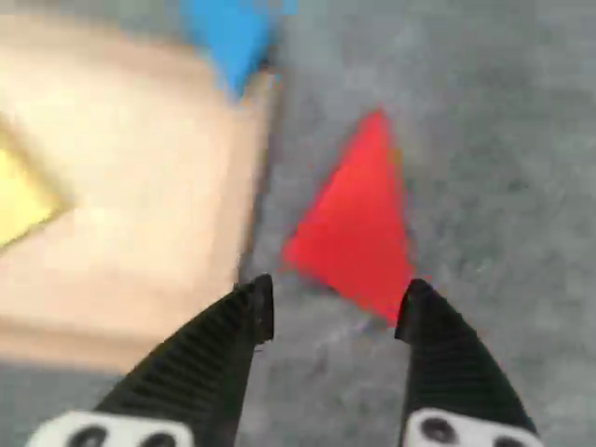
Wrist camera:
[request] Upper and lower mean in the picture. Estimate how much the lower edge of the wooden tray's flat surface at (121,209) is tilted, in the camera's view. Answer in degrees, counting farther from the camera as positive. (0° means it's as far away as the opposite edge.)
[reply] 12
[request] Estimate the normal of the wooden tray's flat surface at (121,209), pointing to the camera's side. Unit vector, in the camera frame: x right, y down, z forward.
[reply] [0.21, 0.23, -0.95]
